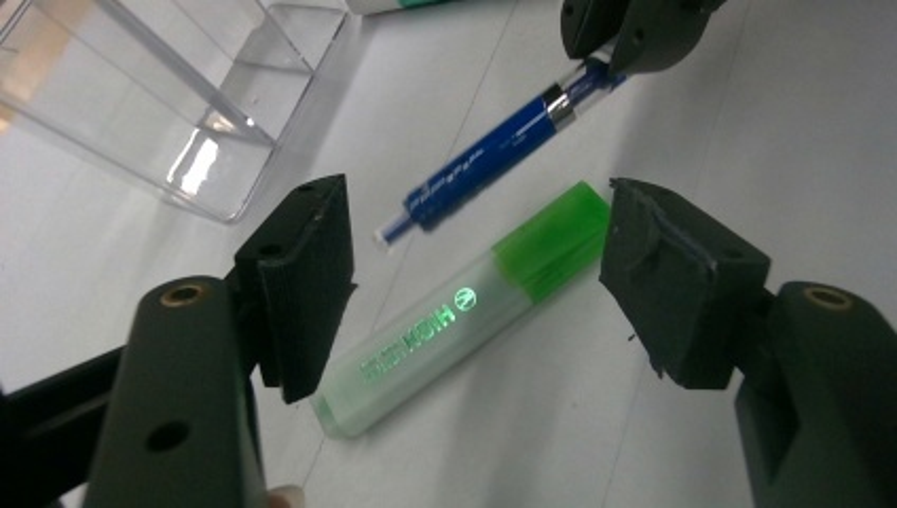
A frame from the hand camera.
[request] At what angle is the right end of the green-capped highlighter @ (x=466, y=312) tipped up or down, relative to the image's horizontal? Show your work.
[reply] Ends: right (x=608, y=206); left (x=319, y=422)
Result: 37° up
